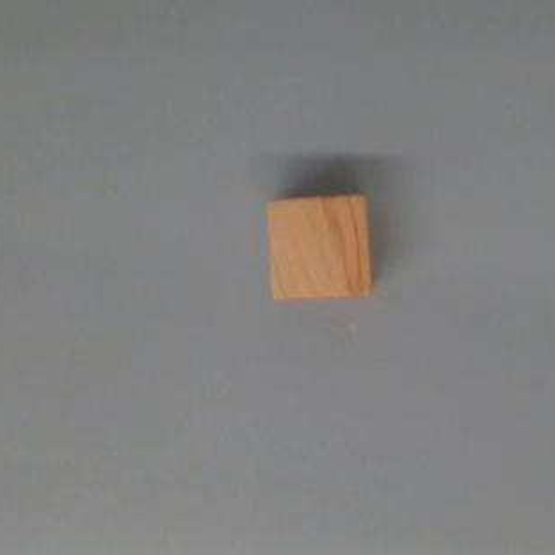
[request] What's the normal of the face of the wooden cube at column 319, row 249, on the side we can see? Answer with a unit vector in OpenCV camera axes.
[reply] (-0.07, 0.02, -1.00)
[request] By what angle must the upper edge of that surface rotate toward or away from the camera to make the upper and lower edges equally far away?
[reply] 0 degrees.
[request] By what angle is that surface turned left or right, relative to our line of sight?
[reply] Left by 2 degrees.
